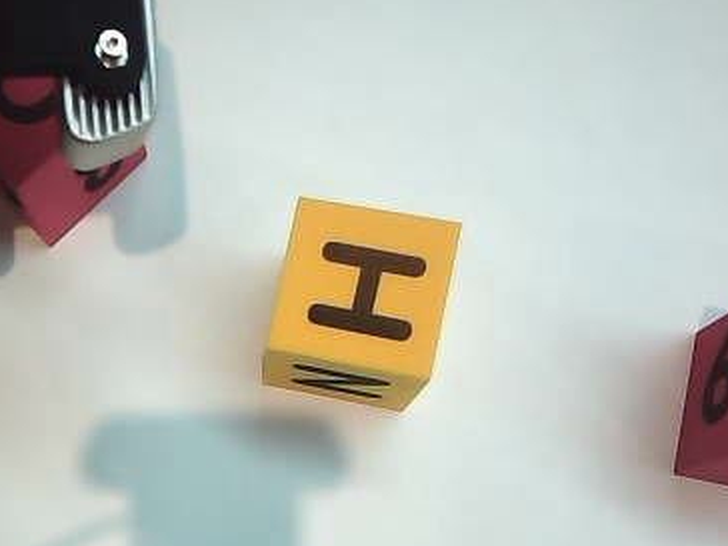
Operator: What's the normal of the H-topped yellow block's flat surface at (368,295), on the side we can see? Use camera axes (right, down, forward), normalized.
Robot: [0.12, -0.30, -0.95]
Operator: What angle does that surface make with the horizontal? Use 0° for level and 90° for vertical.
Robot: 1°
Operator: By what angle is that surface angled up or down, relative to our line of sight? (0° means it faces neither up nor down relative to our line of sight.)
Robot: up by 16°
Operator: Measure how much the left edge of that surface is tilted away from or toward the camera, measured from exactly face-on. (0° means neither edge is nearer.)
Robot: toward by 7°
